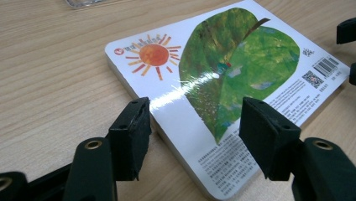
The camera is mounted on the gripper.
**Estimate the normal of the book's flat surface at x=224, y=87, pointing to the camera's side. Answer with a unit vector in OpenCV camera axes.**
x=0.14, y=-0.52, z=-0.84

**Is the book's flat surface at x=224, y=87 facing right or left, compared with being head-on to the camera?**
right

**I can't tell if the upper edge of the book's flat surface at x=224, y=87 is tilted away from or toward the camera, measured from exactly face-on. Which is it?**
away

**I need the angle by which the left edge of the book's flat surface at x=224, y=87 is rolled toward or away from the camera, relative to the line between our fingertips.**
toward by 8 deg

